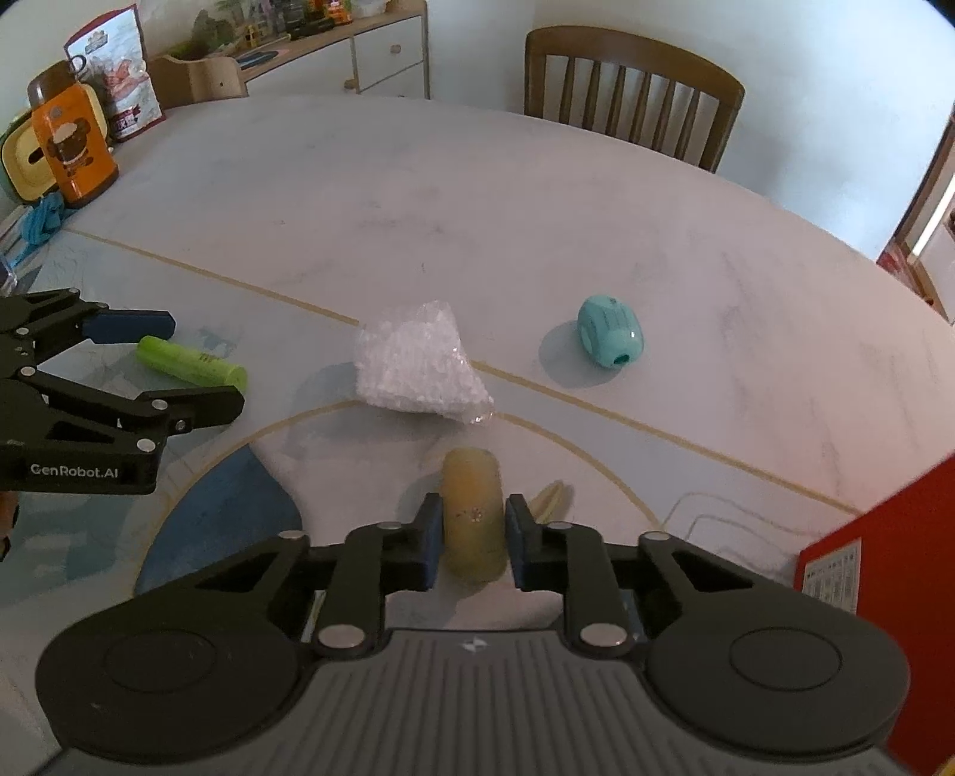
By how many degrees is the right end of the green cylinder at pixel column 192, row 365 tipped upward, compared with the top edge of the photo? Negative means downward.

-19

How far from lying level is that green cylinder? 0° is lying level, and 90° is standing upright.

0 deg

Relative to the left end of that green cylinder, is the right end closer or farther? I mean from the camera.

Closer

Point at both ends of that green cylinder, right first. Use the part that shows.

column 248, row 383 and column 137, row 346

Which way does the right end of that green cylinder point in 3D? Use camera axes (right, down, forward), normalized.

[0.96, 0.25, -0.15]

